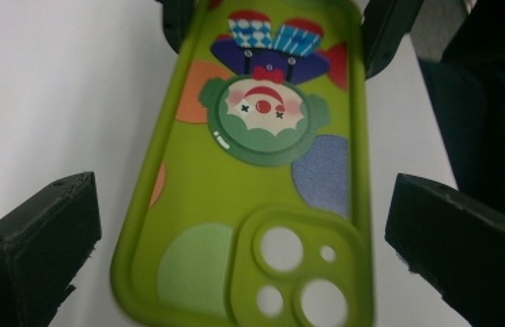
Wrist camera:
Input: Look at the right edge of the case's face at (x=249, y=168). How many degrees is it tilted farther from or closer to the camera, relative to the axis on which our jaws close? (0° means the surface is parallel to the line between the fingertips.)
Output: Farther by 2°.
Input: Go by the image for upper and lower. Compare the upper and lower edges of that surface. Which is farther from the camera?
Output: Upper.
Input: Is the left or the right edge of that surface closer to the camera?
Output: Left.
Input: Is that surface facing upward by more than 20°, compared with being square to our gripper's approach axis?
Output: Yes.
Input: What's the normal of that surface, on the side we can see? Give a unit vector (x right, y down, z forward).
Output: [0.15, -0.39, -0.91]
